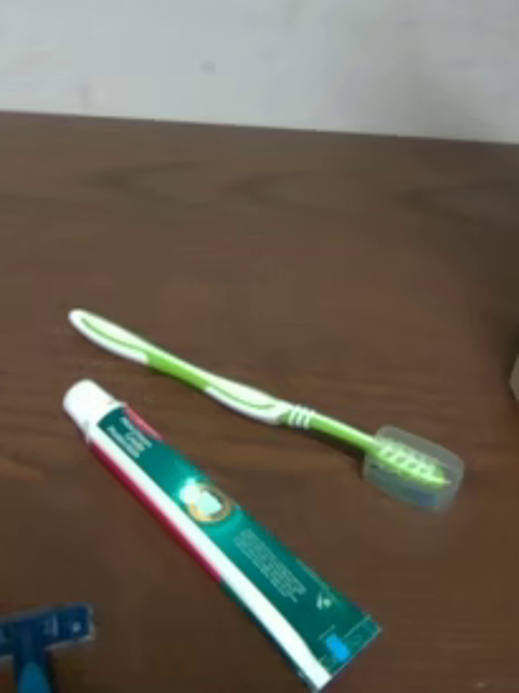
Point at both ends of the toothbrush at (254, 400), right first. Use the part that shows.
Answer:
(450, 480) and (66, 322)
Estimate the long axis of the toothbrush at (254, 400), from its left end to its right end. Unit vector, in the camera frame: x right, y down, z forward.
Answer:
(0.87, 0.33, -0.36)
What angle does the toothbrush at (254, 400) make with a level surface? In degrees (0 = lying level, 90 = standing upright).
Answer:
3°
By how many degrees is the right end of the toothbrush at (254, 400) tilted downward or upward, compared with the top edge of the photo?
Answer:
down by 22°
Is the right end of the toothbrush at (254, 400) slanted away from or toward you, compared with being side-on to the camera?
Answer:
toward
